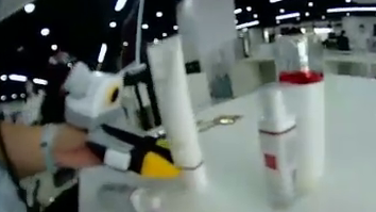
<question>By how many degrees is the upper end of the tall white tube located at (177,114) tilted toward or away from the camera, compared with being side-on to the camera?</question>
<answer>11° toward</answer>
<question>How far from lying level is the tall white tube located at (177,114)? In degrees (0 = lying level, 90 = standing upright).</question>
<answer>88°</answer>
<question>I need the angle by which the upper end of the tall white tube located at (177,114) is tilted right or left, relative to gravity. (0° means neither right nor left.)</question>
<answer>1° right</answer>
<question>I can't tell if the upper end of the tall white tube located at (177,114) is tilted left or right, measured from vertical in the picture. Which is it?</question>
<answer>left</answer>
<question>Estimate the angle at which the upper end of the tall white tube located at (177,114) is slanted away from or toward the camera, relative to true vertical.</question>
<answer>2° away</answer>
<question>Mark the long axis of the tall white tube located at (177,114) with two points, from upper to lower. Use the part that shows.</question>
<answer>(164,38) and (198,189)</answer>
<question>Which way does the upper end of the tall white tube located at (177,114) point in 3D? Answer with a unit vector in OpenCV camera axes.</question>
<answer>[-0.23, -0.96, -0.15]</answer>
